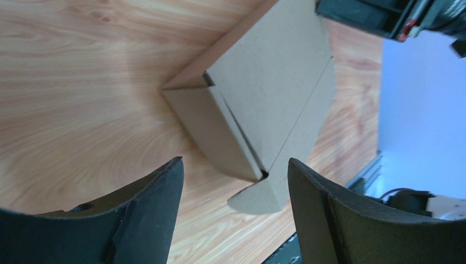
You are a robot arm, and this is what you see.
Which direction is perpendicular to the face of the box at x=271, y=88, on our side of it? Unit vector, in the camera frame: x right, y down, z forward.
x=0.71, y=0.00, z=-0.70
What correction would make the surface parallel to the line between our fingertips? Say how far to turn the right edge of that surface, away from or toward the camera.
Turn it 46 degrees toward the camera.
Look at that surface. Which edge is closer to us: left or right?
Left.
